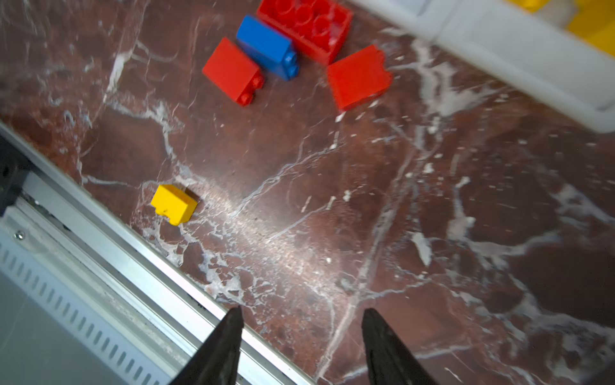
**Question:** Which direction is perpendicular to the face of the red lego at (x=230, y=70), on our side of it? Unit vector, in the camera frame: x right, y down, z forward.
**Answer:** x=-0.11, y=0.08, z=-0.99

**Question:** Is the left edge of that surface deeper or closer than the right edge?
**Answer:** Deeper

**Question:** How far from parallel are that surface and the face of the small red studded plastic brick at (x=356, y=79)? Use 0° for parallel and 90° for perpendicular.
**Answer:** 1°

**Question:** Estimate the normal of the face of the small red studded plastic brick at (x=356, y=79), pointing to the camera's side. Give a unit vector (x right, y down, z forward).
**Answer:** x=-0.10, y=0.07, z=-0.99

